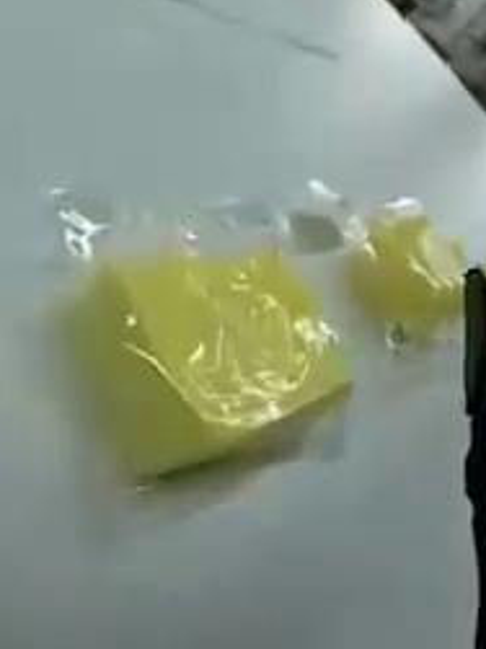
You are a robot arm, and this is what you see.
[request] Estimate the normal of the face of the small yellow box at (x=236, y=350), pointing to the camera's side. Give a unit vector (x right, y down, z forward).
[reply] x=0.58, y=-0.48, z=-0.66
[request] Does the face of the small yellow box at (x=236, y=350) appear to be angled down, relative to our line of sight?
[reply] No
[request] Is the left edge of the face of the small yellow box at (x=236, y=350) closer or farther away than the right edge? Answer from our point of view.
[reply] Closer
